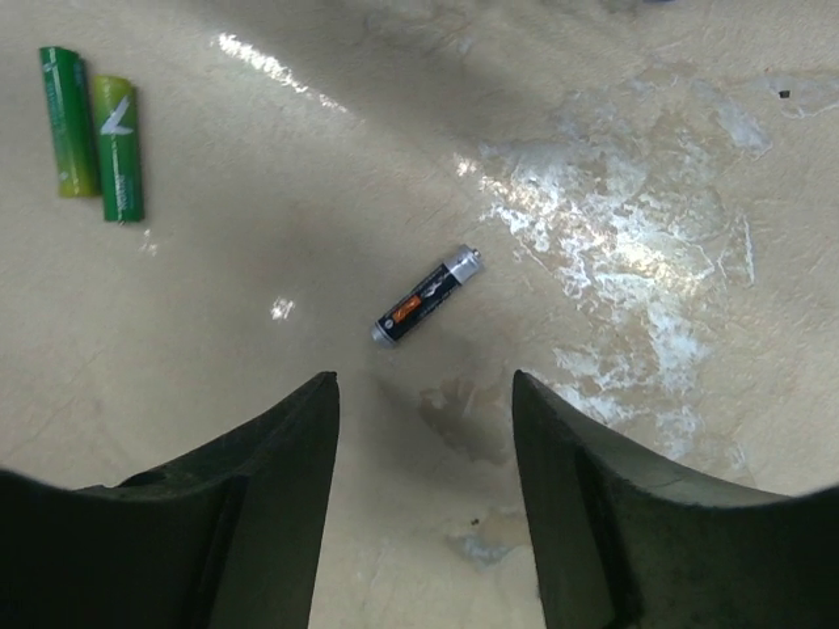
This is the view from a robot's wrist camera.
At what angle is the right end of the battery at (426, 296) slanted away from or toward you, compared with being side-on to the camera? 5 deg toward.
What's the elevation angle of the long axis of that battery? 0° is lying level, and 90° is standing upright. 1 deg.
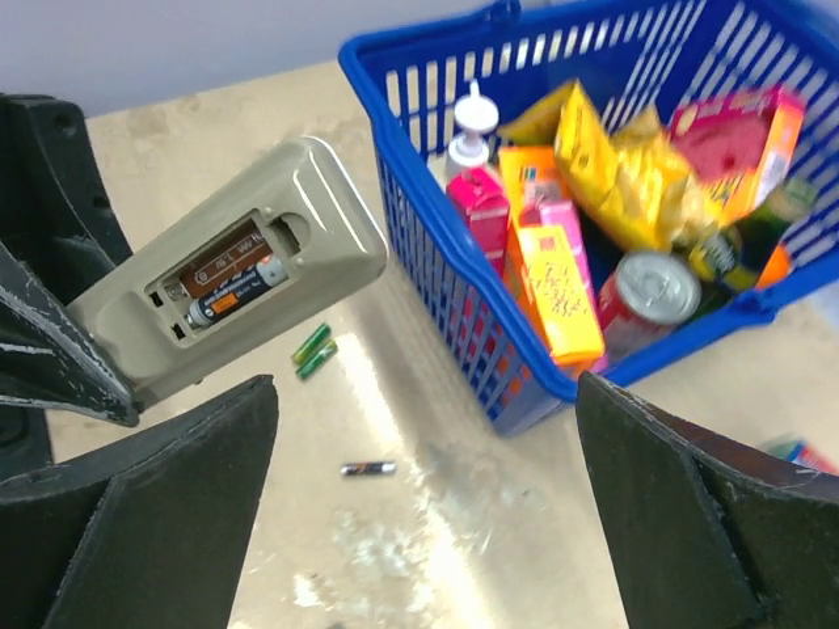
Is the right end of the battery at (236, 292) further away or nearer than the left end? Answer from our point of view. Nearer.
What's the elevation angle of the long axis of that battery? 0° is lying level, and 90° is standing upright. 37 deg.
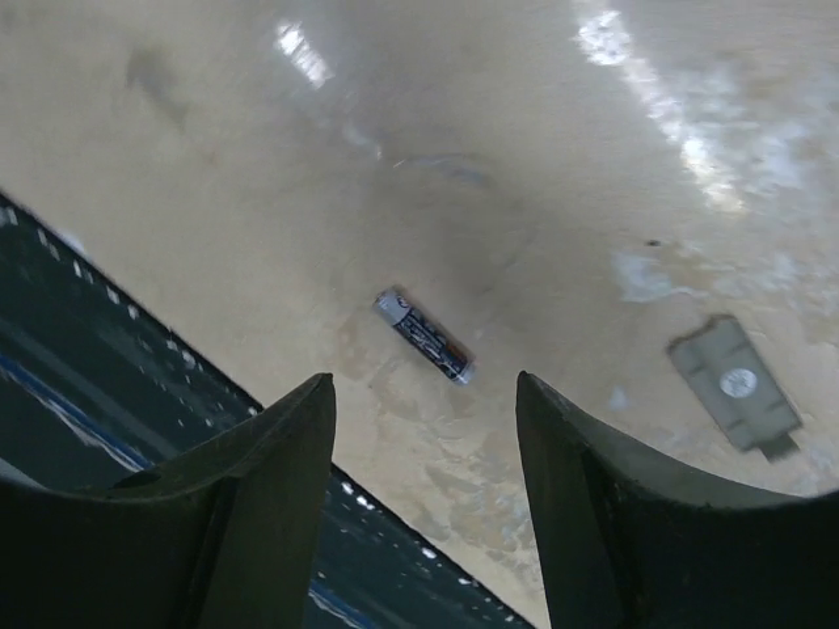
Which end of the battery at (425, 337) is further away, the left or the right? Right.
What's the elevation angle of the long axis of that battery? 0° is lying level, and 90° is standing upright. 1 deg.
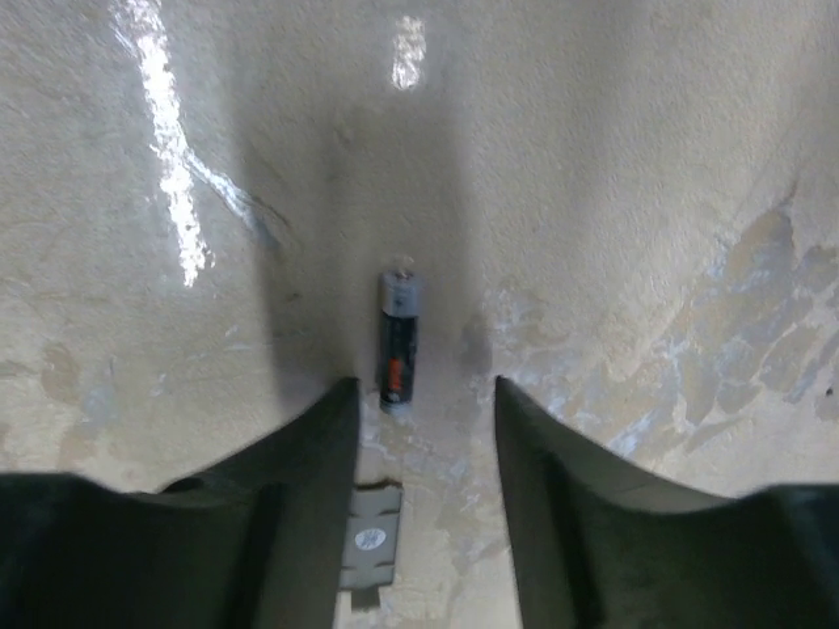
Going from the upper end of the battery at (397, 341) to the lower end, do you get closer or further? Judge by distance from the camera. Further.
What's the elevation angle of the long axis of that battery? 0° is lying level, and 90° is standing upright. 1 deg.
